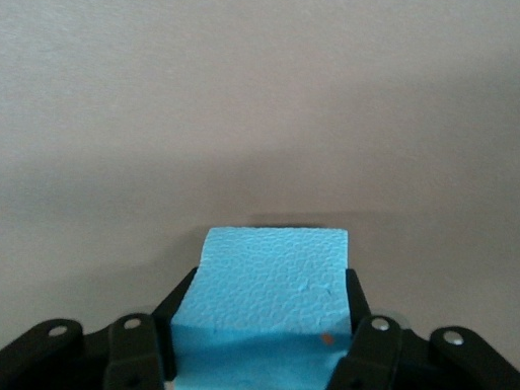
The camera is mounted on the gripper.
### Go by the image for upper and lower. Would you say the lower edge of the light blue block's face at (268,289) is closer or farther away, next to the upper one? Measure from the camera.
Closer.

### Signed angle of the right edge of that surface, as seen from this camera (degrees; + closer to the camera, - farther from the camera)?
4

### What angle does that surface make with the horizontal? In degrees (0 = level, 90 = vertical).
81 degrees.

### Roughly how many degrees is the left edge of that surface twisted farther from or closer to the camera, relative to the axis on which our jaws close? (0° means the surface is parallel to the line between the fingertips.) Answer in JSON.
{"direction": "closer", "degrees": 1}

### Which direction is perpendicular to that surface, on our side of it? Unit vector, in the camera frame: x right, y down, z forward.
(-0.04, -0.88, -0.48)

